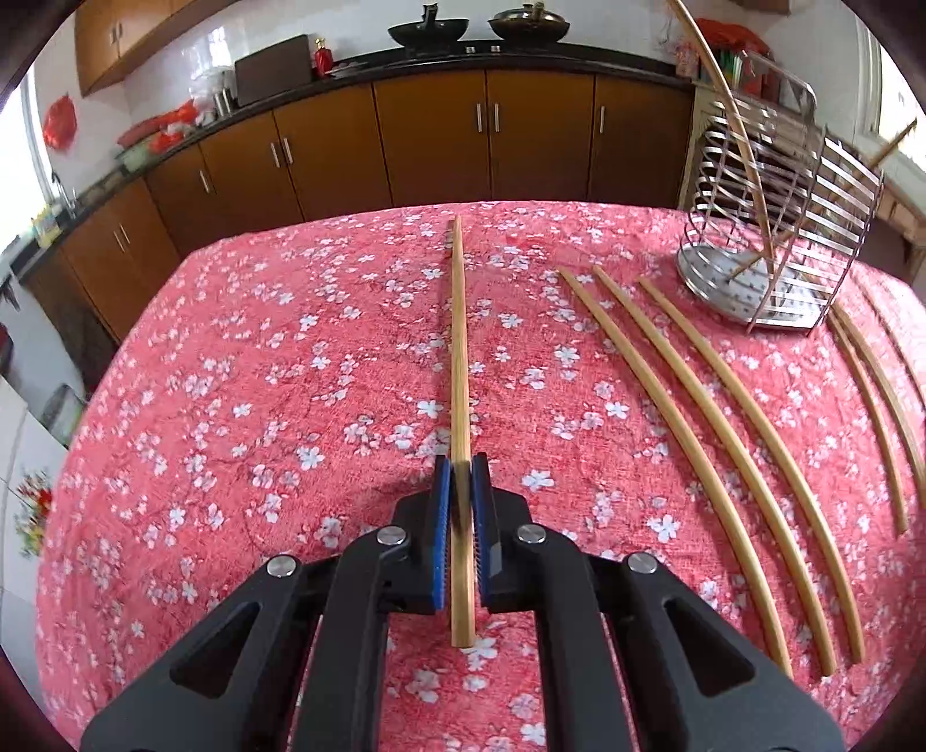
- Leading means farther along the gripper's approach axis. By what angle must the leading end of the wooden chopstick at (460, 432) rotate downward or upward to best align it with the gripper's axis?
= Turn it 36 deg downward.
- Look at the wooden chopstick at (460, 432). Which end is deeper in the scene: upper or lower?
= The upper end.
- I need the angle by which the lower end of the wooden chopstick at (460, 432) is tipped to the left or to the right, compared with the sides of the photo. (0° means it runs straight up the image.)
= 1 deg to the right.
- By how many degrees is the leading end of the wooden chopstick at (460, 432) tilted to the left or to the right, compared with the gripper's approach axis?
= 1 deg to the left.
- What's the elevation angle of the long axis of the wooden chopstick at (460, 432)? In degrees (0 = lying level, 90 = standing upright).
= 1 deg.
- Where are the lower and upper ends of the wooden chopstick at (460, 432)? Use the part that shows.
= (463, 647) and (457, 215)
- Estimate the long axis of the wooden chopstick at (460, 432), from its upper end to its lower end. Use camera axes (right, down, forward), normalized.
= (0.02, 0.78, -0.63)
